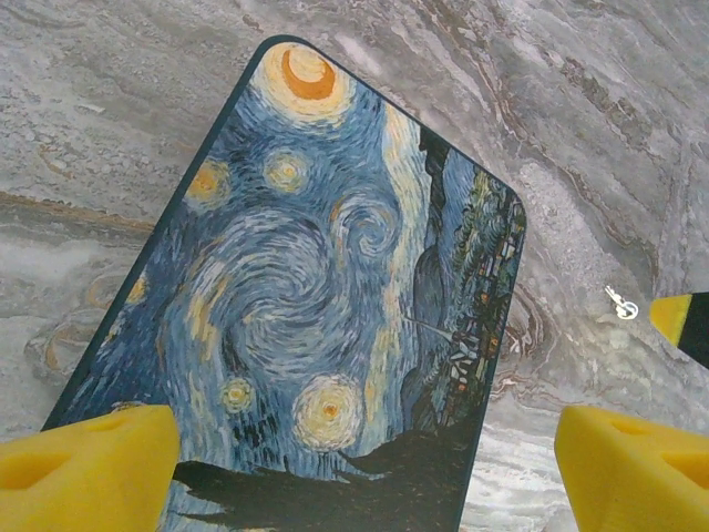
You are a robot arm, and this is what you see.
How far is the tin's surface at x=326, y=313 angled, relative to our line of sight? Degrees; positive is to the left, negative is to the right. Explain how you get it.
Normal (right, down, forward): (0.47, -0.16, -0.87)
Result: -24

